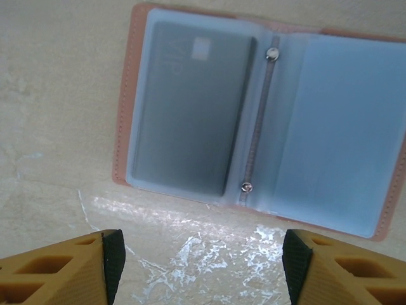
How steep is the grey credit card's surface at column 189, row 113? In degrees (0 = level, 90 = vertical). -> 3 deg
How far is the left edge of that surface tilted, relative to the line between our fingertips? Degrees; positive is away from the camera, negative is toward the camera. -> 7
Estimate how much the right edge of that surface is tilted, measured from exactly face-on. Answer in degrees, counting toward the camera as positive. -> 11
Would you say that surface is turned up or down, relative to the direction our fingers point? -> Up
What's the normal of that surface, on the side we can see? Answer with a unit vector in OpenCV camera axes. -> x=-0.14, y=0.14, z=-0.98
